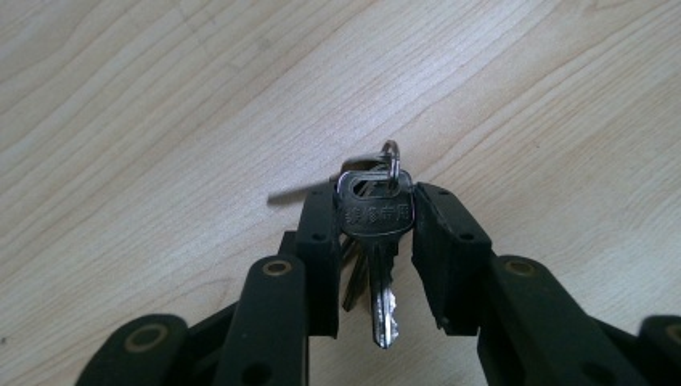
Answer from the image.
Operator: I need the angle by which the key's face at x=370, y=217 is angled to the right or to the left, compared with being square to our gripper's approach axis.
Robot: Right by 2 deg.
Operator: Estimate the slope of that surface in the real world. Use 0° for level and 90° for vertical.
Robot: 7 deg.
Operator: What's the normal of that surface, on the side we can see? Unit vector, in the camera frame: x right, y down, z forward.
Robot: [0.03, -0.17, -0.98]
